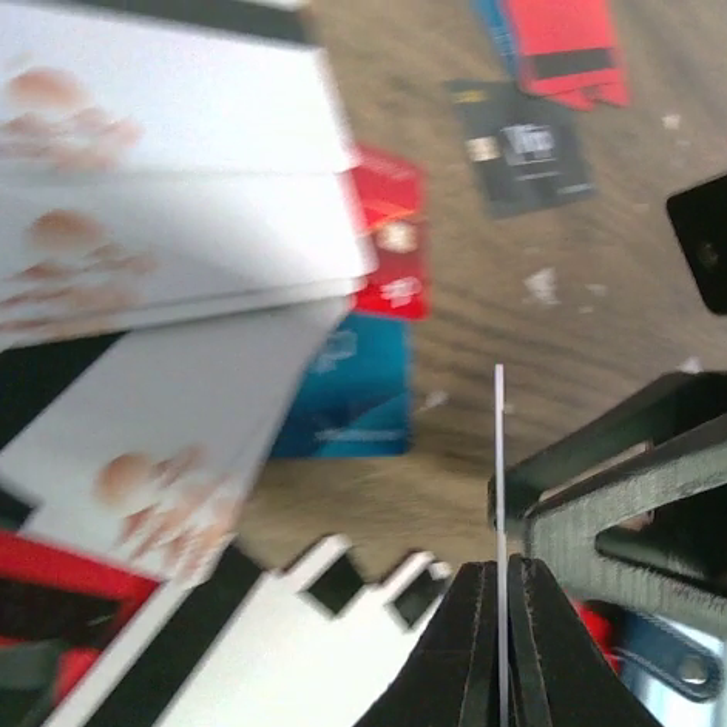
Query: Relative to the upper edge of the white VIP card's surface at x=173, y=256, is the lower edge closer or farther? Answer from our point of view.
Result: closer
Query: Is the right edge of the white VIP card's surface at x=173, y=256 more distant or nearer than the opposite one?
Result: more distant
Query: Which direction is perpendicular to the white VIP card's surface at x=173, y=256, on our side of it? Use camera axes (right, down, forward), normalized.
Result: (0.57, -0.16, -0.81)
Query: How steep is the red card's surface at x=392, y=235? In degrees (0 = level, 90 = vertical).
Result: 0°
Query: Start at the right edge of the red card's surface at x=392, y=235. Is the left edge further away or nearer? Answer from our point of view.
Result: nearer
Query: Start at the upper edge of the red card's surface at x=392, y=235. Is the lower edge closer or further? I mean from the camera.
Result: closer
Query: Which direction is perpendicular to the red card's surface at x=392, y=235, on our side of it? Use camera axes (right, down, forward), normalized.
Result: (0.58, -0.15, -0.80)
